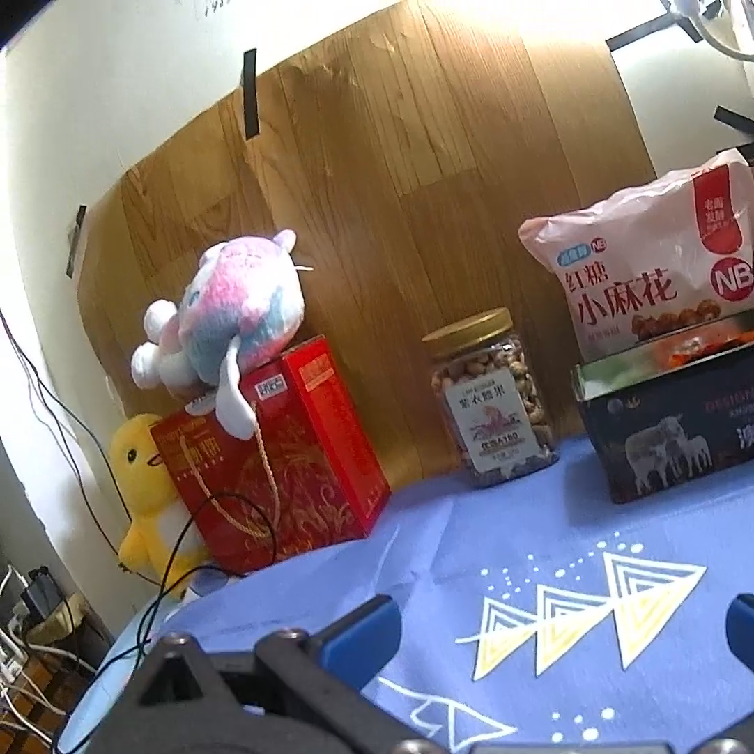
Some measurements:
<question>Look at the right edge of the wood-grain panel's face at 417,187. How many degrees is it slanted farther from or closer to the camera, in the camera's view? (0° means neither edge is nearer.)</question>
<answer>12° closer</answer>
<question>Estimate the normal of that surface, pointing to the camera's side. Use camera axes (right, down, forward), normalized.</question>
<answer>[-0.27, 0.26, -0.93]</answer>
